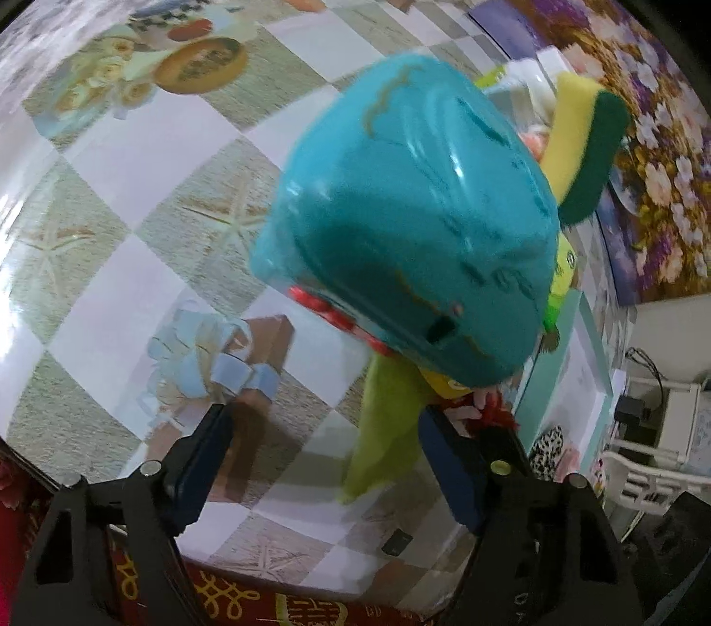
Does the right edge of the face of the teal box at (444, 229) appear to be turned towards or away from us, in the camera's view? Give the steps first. Normal (right, down, forward): x=0.40, y=0.10, z=-0.91
Result: away
